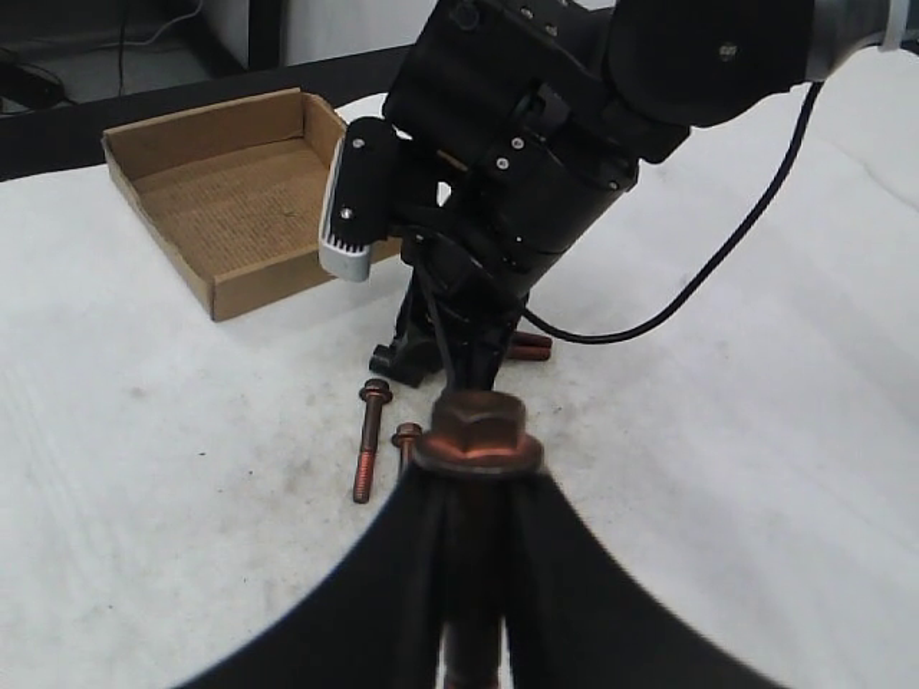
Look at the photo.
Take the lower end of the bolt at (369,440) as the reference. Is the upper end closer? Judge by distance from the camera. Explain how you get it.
Ends: upper (378,379); lower (360,503)
Axis, lower to upper (right, down, forward): (0.05, -0.83, 0.56)
Result: Nope.
